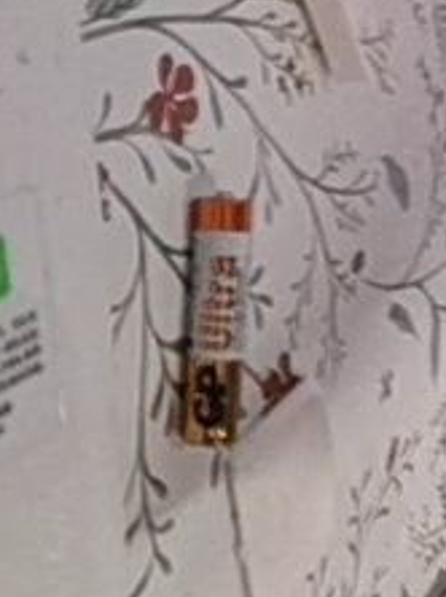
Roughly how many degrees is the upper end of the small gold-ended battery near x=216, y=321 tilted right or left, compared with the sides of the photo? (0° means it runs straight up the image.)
3° right
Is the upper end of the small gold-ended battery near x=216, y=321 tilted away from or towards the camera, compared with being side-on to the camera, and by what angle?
5° towards
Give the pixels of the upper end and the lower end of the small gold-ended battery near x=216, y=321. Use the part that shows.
x=221, y=198 and x=207, y=445
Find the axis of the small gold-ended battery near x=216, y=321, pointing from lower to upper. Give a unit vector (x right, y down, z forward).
x=0.04, y=-1.00, z=-0.06
